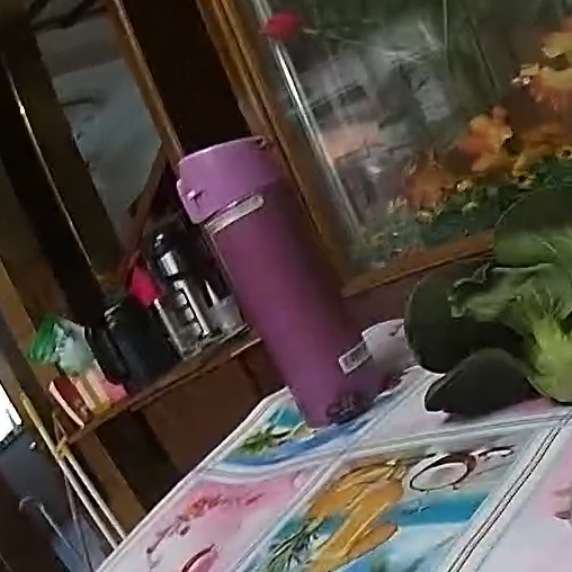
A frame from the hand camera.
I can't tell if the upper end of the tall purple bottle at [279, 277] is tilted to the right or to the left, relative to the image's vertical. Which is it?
left

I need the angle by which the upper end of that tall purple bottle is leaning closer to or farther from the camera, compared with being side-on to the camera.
closer by 1 deg

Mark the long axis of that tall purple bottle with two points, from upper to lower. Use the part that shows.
[209, 142] and [354, 413]

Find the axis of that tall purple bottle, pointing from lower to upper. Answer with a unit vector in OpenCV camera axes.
[-0.49, -0.87, -0.04]

